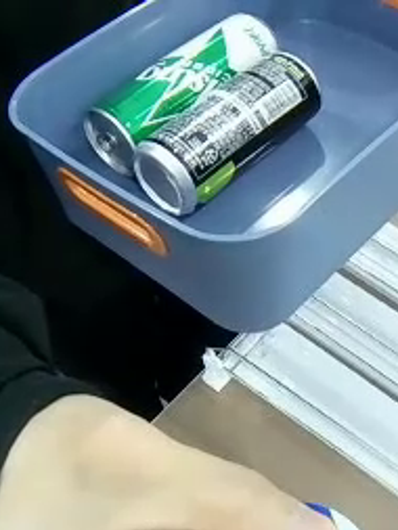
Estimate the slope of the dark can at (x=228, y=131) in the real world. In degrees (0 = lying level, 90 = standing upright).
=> 1 degree.
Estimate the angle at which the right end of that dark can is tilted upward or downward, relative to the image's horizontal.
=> Upward by 38 degrees.
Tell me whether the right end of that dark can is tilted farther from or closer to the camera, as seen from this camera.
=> Farther from the camera.
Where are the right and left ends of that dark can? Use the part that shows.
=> (x=310, y=69) and (x=148, y=195)
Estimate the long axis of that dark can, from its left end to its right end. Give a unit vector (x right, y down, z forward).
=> (0.70, -0.64, 0.31)
